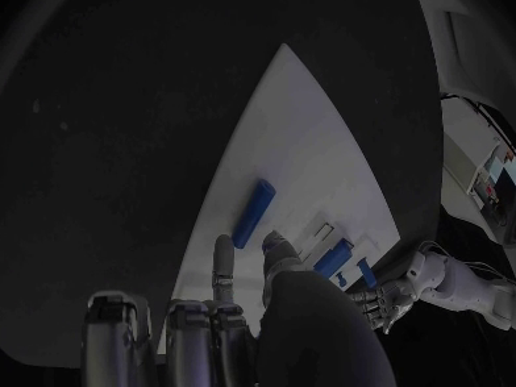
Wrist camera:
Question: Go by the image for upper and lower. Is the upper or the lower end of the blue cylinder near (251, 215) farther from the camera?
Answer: the lower end

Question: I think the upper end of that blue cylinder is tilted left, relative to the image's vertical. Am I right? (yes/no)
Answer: no

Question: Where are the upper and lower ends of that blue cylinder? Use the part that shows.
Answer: (269, 184) and (235, 246)

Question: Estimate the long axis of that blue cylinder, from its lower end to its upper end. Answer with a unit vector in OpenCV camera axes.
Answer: x=0.52, y=-0.77, z=-0.37

